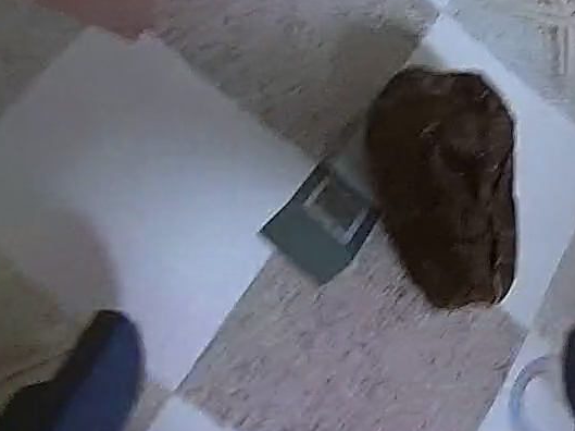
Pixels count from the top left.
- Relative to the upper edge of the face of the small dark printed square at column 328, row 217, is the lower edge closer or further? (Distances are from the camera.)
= Closer
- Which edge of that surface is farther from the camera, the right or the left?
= Right
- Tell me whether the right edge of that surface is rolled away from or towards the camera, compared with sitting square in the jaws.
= Away
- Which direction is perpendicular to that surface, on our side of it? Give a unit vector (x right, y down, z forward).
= x=0.28, y=-0.22, z=-0.94
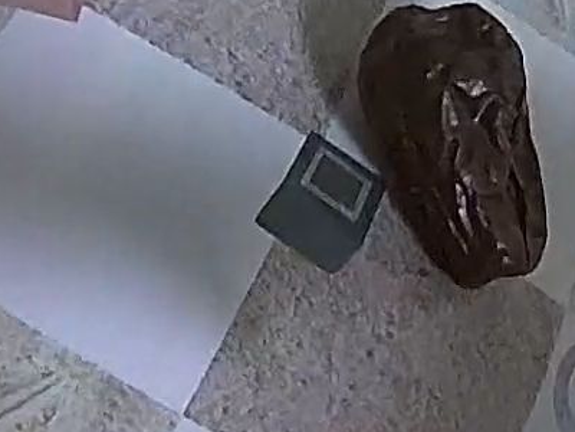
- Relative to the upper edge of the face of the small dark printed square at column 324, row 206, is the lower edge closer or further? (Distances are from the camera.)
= Closer
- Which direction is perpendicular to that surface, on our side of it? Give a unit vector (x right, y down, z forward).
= x=0.34, y=-0.31, z=-0.89
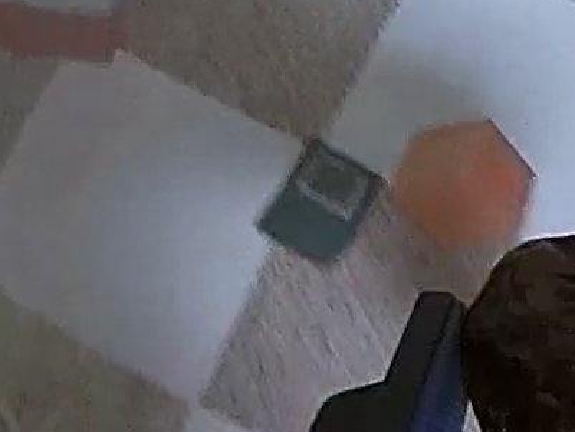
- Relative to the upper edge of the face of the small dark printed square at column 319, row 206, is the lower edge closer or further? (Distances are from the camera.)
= Closer
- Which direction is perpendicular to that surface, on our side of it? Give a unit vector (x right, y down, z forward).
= x=-0.10, y=-0.27, z=-0.96
